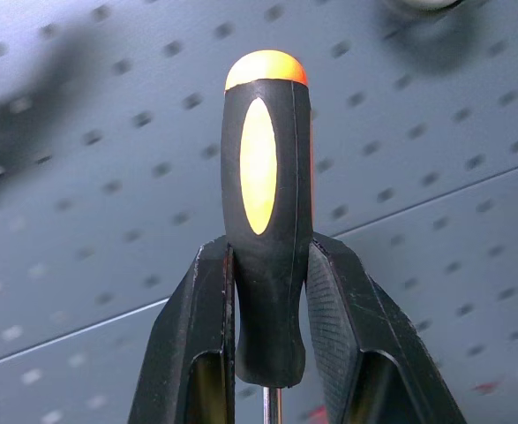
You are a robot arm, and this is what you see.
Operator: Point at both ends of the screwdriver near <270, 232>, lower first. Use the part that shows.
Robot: <268, 423> and <271, 50>
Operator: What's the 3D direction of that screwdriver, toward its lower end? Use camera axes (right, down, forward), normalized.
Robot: x=0.00, y=1.00, z=0.10
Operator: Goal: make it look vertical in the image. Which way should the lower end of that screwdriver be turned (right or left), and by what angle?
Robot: 0°
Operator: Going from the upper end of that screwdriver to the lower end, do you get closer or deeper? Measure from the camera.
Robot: Deeper
